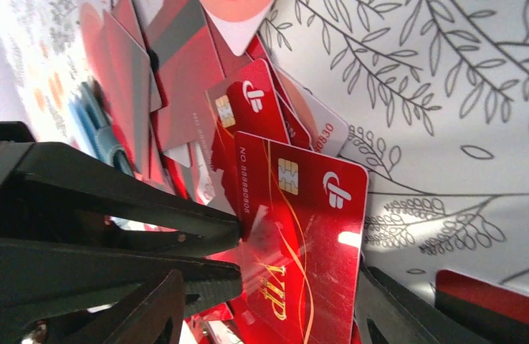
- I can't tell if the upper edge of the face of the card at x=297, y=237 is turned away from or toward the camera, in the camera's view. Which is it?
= toward
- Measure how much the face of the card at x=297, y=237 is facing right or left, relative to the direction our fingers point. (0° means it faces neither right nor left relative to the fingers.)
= 44° left
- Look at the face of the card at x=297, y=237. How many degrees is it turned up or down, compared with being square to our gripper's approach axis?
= 2° up
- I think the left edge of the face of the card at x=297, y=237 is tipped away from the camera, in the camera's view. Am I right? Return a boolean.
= true
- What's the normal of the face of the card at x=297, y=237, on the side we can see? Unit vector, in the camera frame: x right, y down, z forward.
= (-0.72, 0.28, -0.63)
